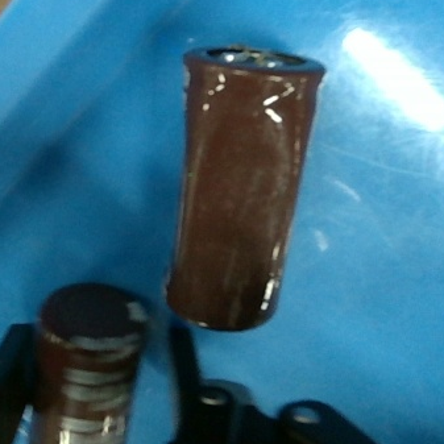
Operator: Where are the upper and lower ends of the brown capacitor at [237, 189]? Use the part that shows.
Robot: [260, 49] and [214, 328]
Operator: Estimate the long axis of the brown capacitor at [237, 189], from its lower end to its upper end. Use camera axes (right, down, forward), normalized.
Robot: [0.14, -0.89, -0.44]
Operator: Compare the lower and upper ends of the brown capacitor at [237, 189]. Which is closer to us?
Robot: upper
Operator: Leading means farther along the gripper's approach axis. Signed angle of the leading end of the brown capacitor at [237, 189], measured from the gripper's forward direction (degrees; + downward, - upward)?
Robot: 73
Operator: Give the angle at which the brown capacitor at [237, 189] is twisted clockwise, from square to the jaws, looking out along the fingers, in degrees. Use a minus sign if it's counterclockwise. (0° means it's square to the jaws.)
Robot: 5
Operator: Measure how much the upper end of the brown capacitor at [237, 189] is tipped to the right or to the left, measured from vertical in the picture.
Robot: 9° right
